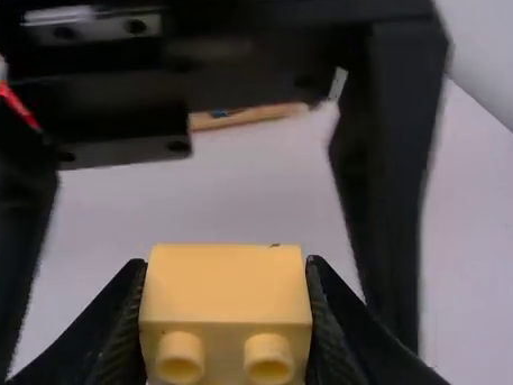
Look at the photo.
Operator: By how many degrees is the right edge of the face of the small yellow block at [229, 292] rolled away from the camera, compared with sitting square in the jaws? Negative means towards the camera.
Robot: 0
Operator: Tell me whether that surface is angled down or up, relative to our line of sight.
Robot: Up
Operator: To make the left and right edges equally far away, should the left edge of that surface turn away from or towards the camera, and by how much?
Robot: 0°
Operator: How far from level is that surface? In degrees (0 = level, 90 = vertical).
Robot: 6°
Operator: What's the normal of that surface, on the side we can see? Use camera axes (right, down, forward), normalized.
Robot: x=0.04, y=-0.72, z=-0.69
